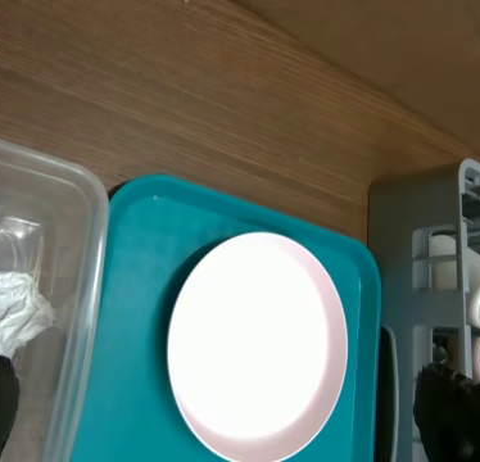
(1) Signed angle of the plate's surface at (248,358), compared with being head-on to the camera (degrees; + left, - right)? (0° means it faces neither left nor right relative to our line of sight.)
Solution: -35
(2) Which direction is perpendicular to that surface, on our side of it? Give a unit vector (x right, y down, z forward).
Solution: x=0.55, y=-0.15, z=-0.82
